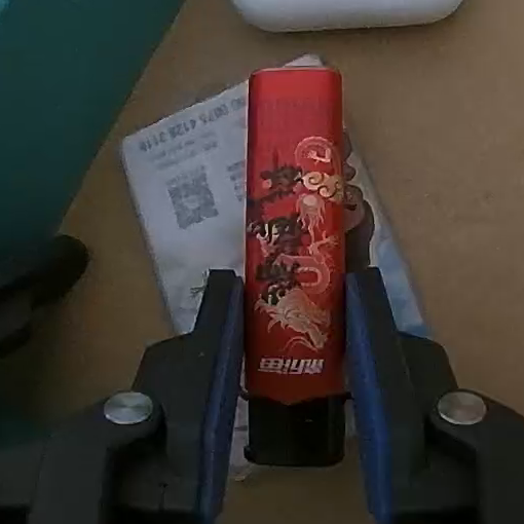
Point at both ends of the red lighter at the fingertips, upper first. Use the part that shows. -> x=301, y=67 and x=289, y=465
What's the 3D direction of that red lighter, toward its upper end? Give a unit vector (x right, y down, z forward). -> [0.04, -1.00, 0.04]
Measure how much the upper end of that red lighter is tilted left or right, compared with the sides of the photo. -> right by 2 degrees
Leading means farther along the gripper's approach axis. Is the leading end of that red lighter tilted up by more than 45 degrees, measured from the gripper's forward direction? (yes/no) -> yes
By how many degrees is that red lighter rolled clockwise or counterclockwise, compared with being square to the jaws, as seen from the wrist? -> clockwise by 2 degrees
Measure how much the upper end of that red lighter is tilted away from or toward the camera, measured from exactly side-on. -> away from the camera by 2 degrees
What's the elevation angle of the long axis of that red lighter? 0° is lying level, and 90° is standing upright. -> 2 degrees
